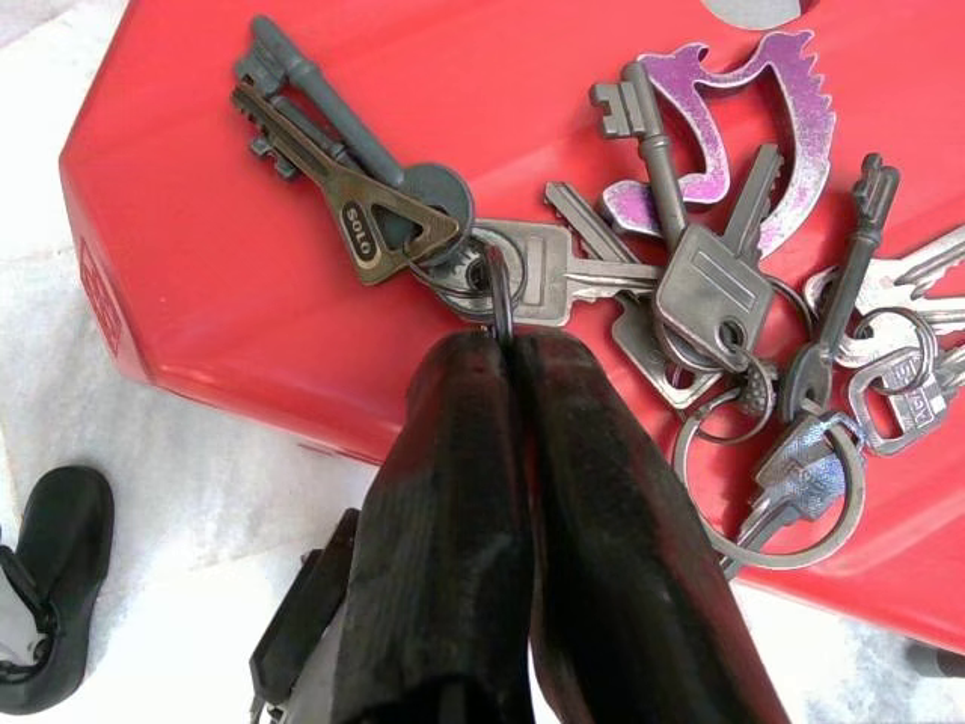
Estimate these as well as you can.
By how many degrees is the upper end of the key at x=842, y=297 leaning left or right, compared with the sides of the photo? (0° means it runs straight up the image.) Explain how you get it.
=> Ends: upper x=897, y=157; lower x=792, y=423
Result: 21° right
